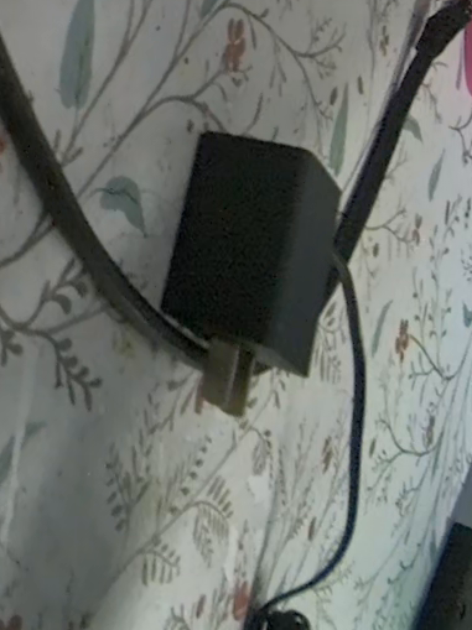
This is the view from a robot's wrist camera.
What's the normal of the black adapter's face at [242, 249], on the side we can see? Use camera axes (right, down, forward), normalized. [-0.23, -0.18, -0.96]
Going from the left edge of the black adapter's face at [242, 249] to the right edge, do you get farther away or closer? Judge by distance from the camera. closer
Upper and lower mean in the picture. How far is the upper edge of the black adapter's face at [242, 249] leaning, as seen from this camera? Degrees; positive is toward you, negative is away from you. -13
